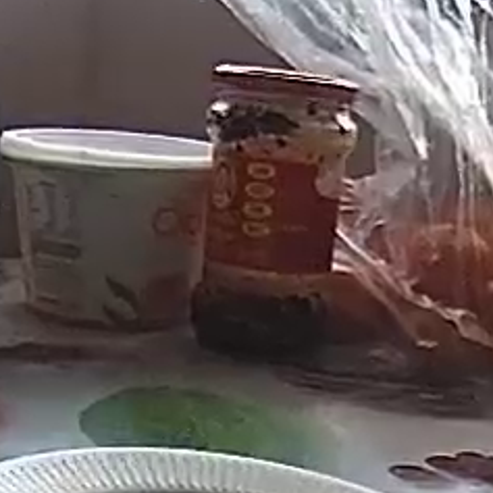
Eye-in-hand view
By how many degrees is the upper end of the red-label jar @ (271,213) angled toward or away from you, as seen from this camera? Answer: 10° toward
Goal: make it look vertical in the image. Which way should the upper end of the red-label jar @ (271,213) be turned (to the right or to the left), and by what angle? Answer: Turn it 7° left
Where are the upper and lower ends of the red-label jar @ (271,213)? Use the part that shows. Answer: (287,68) and (253,360)
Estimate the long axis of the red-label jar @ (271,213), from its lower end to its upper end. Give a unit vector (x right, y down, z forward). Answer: x=0.12, y=-0.97, z=-0.19
